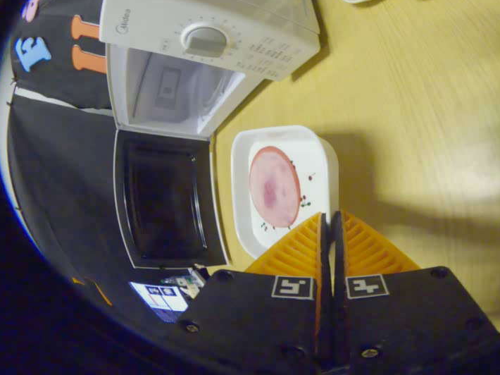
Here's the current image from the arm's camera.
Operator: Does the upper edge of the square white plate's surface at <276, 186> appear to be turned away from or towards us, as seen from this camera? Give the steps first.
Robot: Normal (right, down, forward): [-0.87, 0.08, -0.48]
Result: Towards us.
